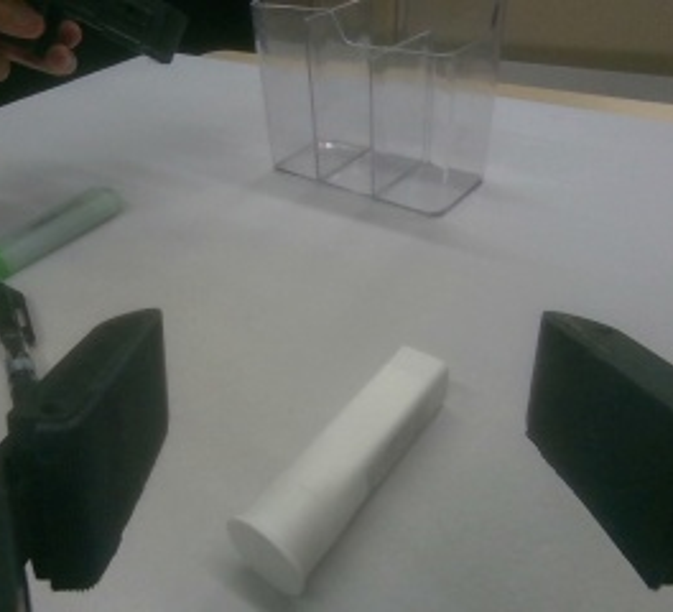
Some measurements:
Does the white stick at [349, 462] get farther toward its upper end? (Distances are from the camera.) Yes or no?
yes
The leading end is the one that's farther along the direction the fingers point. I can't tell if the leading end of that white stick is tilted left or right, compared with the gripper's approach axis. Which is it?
right
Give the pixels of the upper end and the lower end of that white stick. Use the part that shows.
[439, 359] and [253, 572]
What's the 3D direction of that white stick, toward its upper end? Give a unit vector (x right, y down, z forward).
[0.58, -0.48, 0.66]
